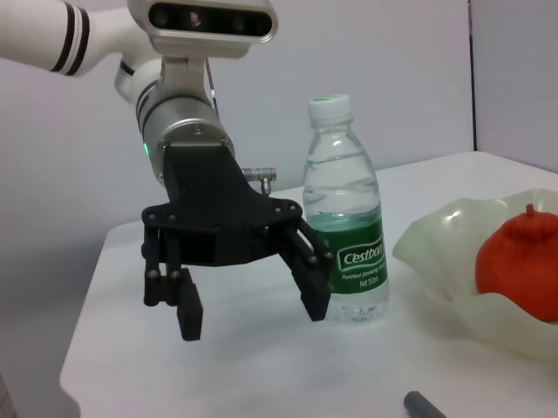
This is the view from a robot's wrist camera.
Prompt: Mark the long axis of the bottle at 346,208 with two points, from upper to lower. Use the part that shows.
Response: 322,98 and 370,320

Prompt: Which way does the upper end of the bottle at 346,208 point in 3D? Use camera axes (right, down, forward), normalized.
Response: x=-0.22, y=-0.96, z=-0.14

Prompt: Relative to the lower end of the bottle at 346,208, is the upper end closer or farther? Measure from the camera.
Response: closer

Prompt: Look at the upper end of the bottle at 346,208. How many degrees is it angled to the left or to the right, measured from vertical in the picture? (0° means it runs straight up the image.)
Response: to the left by 12°

